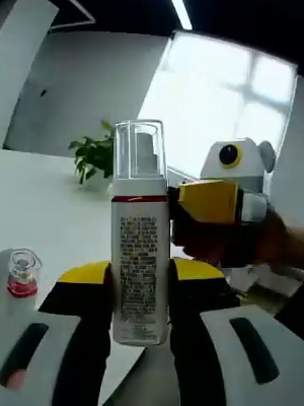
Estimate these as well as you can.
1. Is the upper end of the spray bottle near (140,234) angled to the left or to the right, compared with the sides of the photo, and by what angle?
0 degrees
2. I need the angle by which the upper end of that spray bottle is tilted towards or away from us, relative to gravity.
18 degrees away
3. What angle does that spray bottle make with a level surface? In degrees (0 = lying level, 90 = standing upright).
60 degrees
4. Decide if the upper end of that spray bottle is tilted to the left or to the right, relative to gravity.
left
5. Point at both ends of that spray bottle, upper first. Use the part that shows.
(138,120) and (140,345)
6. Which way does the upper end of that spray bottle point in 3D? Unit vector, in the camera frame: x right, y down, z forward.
x=-0.02, y=-1.00, z=0.07
